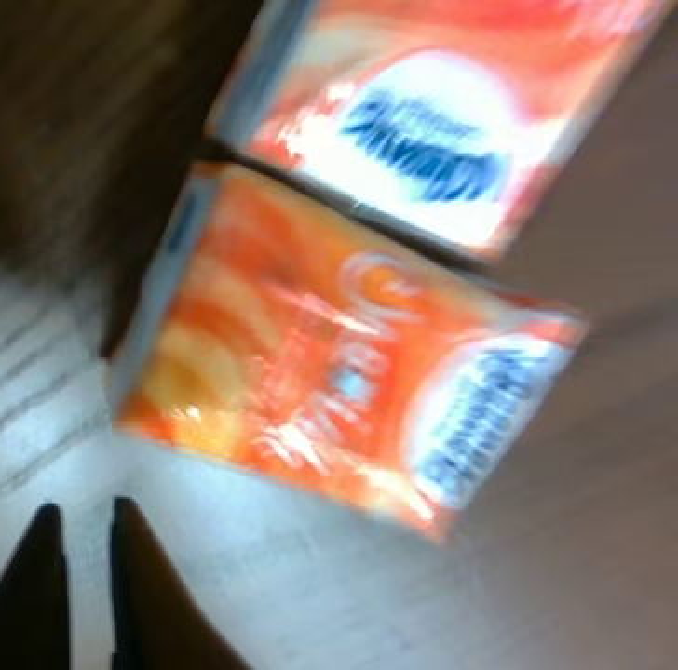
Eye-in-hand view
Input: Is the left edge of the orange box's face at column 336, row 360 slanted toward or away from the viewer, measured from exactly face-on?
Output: toward the viewer
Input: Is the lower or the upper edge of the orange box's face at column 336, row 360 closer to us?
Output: the upper edge
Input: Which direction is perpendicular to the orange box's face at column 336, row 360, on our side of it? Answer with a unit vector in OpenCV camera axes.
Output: [0.37, 0.29, -0.88]
